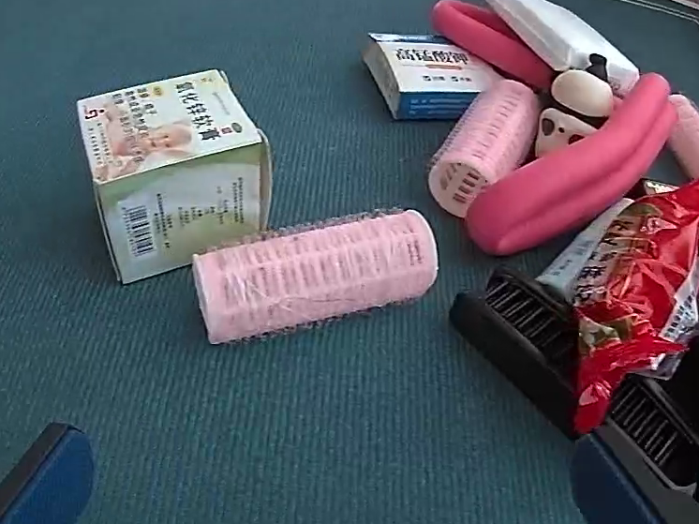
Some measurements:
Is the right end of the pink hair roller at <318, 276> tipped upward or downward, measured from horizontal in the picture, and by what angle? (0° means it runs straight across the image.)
up by 14°
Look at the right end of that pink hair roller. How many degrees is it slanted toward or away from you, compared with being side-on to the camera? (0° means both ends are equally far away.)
away by 19°
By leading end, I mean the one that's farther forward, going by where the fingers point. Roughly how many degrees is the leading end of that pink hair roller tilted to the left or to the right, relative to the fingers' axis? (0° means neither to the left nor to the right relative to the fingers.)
right by 68°
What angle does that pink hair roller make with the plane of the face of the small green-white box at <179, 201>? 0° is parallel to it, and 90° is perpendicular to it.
4°
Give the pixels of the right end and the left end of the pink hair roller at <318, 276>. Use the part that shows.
<436, 246> and <199, 305>
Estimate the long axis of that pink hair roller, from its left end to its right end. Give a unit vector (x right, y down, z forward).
(0.90, -0.22, 0.37)
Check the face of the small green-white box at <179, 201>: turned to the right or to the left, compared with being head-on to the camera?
right
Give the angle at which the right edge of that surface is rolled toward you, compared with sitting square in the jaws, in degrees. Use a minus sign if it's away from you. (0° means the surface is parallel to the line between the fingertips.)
-26
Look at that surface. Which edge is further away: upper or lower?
lower
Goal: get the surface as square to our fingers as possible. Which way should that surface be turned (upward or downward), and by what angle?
turn it up by 34°
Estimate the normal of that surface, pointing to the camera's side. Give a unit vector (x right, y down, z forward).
(0.46, 0.69, -0.56)
